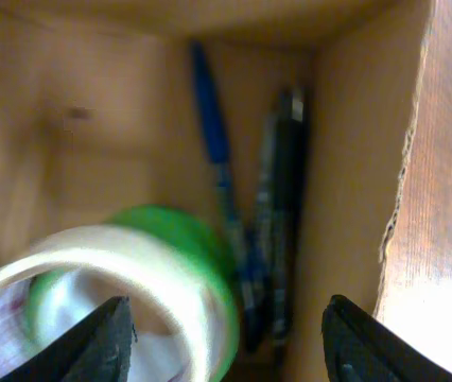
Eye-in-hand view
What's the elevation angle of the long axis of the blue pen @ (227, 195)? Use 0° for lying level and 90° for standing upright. 5°
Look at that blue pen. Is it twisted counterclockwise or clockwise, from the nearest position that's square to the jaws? Counterclockwise
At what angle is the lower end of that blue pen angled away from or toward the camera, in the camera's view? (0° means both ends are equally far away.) Away by 12°
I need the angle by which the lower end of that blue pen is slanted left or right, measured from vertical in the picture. Right by 13°
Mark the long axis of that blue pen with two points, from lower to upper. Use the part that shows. (261, 346) and (193, 43)
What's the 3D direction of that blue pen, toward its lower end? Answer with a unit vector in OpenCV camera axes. (0.22, 0.96, 0.16)
